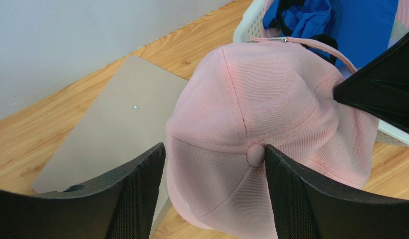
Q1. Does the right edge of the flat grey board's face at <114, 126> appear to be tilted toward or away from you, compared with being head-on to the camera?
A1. toward

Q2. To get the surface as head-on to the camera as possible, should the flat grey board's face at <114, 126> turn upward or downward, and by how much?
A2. turn it down by 21°

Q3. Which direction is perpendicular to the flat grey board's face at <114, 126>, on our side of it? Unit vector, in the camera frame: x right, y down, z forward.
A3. [-0.14, -0.35, -0.93]

